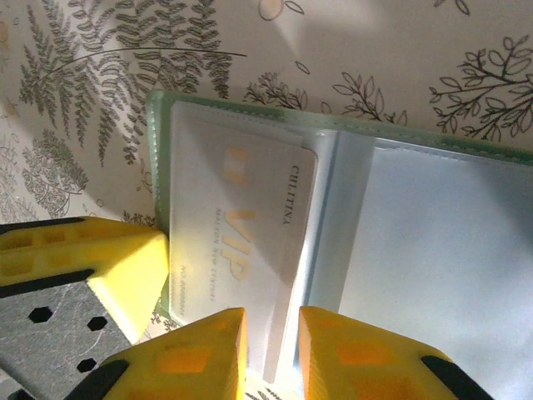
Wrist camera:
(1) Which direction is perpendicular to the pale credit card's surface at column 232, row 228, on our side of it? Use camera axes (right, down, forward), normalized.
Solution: [-0.55, 0.23, -0.80]
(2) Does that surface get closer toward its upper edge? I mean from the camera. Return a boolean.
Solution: true
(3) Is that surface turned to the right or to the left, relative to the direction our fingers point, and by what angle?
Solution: left by 34 degrees
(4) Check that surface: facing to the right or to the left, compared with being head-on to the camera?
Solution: left
